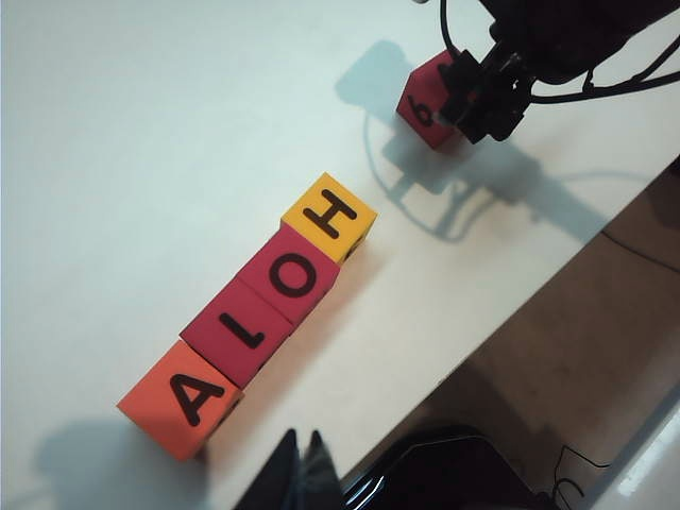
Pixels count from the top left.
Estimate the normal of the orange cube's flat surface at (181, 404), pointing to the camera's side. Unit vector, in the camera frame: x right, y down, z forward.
(0.13, -0.33, -0.93)
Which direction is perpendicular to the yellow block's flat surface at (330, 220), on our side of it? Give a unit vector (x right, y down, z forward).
(0.14, -0.31, -0.94)
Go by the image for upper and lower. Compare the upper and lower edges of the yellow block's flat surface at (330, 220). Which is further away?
the upper edge
